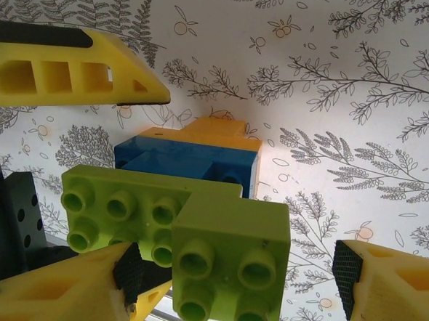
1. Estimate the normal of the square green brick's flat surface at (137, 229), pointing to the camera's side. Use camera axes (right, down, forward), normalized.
x=-0.19, y=0.32, z=-0.93
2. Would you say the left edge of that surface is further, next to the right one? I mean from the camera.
yep
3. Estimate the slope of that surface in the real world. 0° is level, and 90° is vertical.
6 degrees
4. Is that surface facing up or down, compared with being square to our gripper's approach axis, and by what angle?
9 degrees up
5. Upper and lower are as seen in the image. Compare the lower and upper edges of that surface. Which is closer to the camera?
the upper edge
